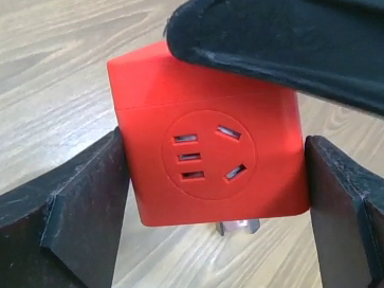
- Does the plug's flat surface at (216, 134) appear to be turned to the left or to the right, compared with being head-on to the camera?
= left
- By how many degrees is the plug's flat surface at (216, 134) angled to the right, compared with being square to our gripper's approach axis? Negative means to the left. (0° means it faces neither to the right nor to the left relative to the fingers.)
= -7
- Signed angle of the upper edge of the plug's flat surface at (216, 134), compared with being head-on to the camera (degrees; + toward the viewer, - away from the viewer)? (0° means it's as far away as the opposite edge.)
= 16
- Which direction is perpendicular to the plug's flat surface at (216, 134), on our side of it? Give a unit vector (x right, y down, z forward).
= [-0.20, 0.29, -0.94]
